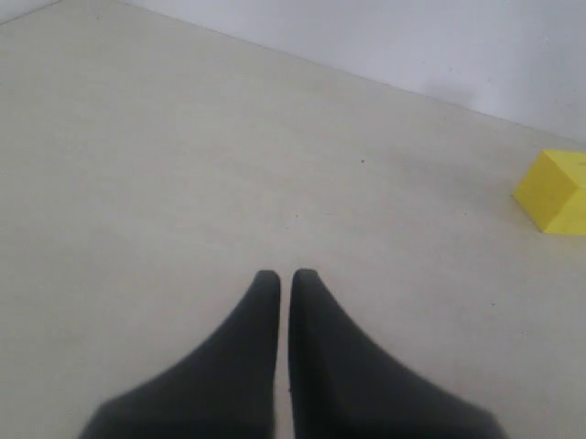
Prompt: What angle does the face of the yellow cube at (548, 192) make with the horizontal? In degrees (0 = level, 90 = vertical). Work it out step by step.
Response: Normal (right, down, forward): (-0.96, -0.07, -0.27)
Up: (0.20, -0.73, -0.65)
Result: 88 degrees

